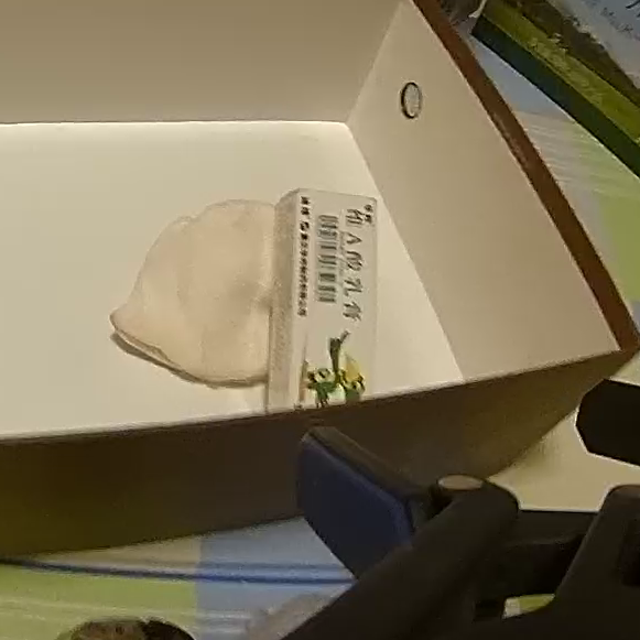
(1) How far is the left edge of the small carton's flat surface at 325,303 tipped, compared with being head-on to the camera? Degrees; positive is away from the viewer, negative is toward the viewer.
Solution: -23
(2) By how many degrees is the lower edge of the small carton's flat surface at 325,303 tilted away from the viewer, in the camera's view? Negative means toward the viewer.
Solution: -7
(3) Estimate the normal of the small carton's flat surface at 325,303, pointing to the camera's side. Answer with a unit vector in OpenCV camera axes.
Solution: [0.39, -0.10, -0.92]
